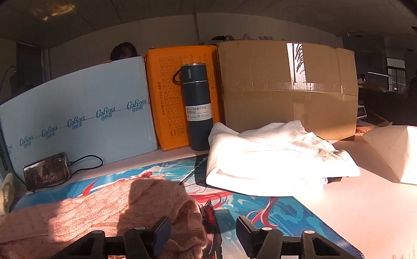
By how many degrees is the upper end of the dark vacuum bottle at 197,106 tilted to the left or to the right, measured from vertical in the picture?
5 deg left
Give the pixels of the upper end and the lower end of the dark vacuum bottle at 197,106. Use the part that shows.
193,63 and 201,150
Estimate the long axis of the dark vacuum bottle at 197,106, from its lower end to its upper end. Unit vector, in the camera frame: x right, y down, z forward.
(-0.07, -0.97, -0.23)
